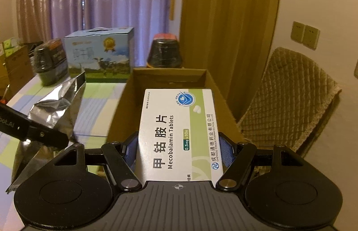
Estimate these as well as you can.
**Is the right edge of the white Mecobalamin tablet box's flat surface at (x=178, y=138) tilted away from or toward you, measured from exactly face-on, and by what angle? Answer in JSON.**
{"direction": "none", "degrees": 0}

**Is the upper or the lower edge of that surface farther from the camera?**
Upper.

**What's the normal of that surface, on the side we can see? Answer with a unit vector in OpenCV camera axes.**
[0.00, -0.56, -0.83]

